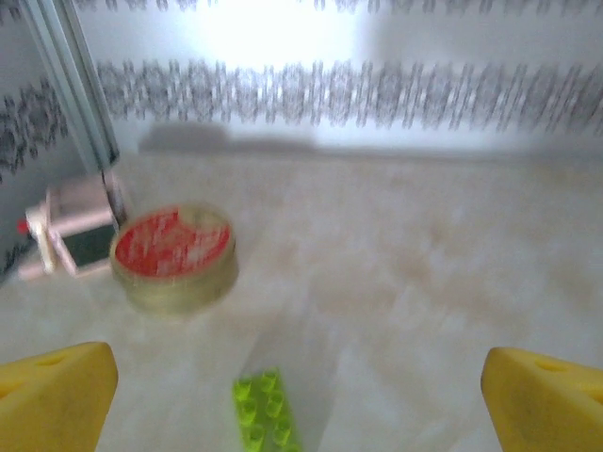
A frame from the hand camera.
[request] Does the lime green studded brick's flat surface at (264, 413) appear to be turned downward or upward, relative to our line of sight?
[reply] up
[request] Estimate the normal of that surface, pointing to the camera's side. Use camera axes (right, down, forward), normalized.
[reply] x=0.12, y=-0.77, z=-0.62
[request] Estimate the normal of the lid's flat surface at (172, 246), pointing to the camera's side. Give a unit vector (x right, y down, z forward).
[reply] x=0.00, y=-0.77, z=-0.64
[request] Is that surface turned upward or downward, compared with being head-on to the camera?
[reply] up
